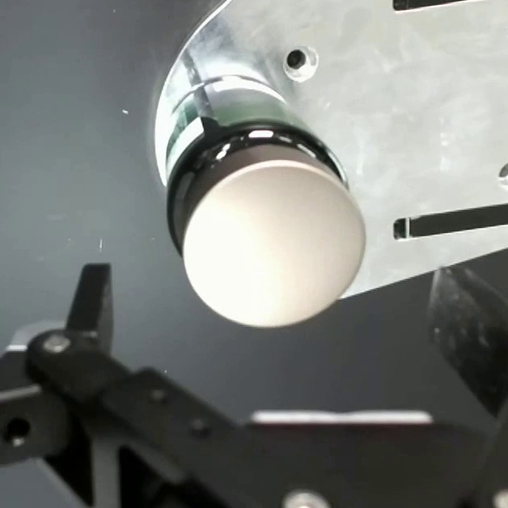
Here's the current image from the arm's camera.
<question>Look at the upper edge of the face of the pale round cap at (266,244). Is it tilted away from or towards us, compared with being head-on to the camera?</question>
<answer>Towards.</answer>
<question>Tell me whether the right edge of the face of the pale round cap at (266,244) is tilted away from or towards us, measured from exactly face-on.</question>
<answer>Away.</answer>
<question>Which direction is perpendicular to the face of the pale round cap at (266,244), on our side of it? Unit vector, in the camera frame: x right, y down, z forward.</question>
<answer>[0.15, 0.42, -0.89]</answer>
